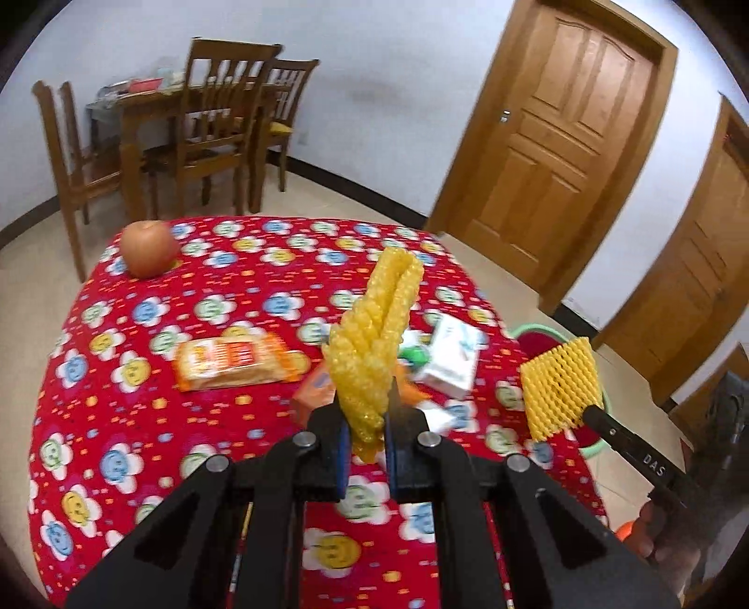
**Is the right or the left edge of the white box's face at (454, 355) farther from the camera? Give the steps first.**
Normal (right, down, forward): (0.26, -0.70, -0.66)
Result: right

